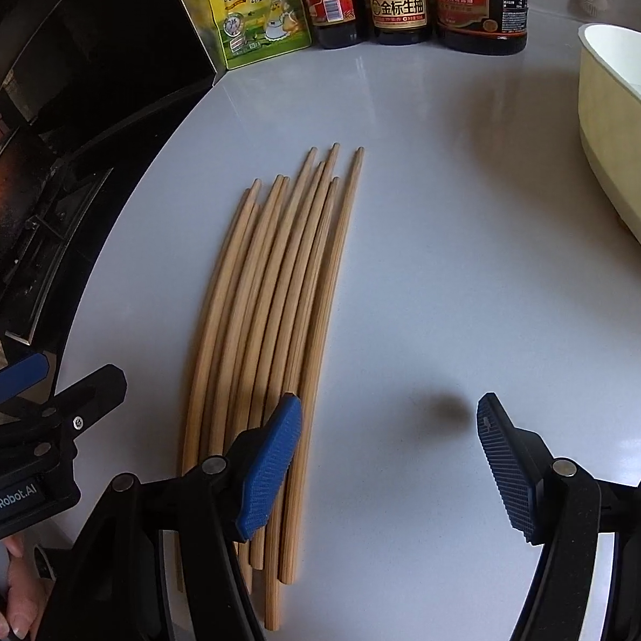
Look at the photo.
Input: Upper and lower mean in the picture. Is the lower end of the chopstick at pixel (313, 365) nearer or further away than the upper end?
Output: nearer
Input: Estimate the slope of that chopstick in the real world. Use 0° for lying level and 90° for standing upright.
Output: 0 degrees
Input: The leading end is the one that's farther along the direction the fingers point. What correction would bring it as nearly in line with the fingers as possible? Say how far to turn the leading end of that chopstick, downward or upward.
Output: turn it downward by 54 degrees
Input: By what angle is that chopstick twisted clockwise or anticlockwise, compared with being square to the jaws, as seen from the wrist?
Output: clockwise by 7 degrees
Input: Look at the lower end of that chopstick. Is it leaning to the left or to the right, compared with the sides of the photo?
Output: to the left
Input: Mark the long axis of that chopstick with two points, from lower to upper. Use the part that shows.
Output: (287, 583) and (361, 147)
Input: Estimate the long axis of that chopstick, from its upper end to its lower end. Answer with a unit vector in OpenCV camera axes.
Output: [-0.18, 0.92, -0.34]
